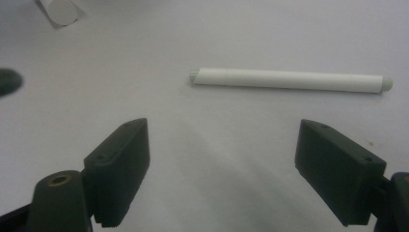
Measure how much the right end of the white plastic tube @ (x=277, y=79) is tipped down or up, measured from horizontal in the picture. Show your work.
Ends: right (x=392, y=85); left (x=190, y=75)
Result: Down by 3°
